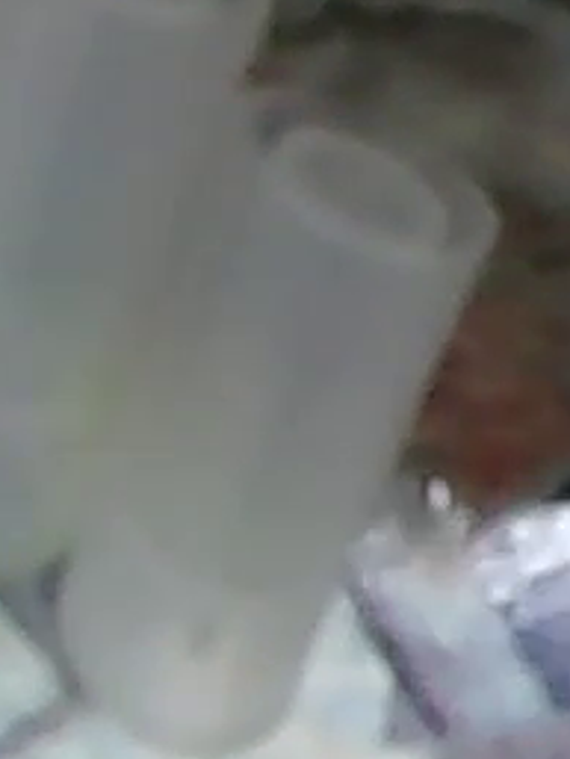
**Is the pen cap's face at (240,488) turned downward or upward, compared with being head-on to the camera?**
down

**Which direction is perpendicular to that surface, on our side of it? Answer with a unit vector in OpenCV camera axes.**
(-0.10, 0.51, -0.85)

